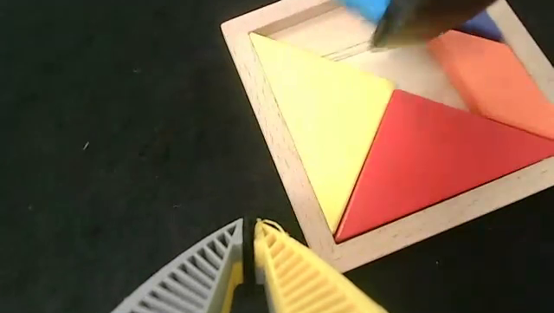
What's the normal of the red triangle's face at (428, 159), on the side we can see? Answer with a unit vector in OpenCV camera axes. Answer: [-0.05, -0.31, -0.95]
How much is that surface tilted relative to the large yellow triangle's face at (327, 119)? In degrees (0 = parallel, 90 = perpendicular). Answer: 0 deg.
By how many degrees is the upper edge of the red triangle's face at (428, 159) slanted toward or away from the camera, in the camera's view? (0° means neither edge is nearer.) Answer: 19 deg away from the camera.
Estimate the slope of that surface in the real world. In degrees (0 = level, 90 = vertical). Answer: 0 deg.
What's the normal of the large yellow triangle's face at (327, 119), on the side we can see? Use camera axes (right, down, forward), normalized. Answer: [-0.05, -0.31, -0.95]
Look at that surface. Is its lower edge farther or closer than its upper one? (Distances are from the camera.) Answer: Closer.
